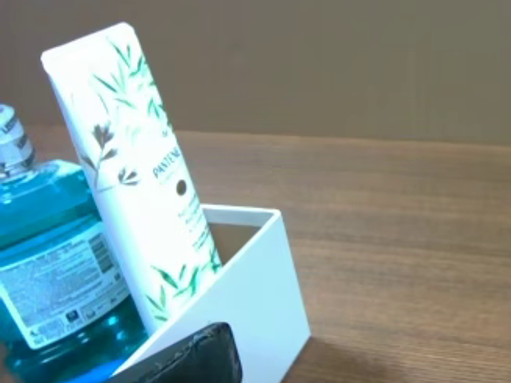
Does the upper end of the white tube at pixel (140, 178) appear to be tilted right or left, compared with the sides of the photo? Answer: left
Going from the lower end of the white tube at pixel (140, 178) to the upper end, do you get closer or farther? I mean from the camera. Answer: closer
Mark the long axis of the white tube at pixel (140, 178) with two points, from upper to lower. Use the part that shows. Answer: (87, 27) and (189, 317)
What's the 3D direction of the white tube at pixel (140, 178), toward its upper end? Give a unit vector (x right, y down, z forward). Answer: (-0.21, -0.89, -0.41)
